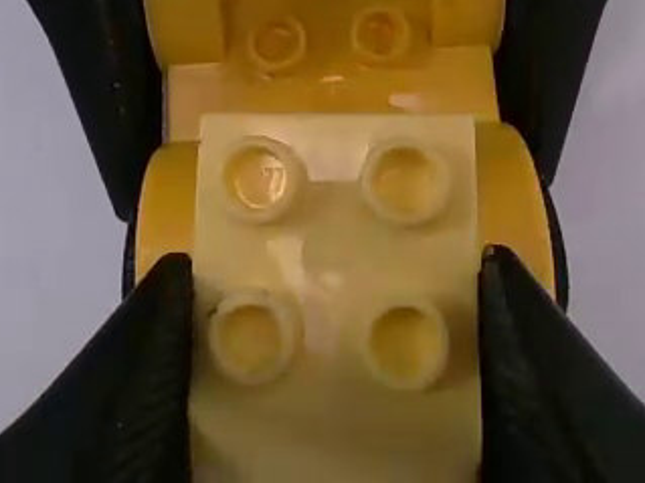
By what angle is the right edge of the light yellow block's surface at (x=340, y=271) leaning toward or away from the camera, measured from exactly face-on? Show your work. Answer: Normal (right, down, forward): (-0.06, 0.01, -1.00)
Result: 2° toward
